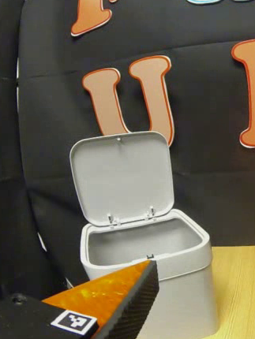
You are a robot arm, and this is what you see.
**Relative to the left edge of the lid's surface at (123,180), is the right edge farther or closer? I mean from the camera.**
farther

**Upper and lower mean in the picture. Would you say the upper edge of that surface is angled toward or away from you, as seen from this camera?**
toward me

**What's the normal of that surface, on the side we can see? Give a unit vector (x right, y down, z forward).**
x=0.18, y=0.24, z=-0.95

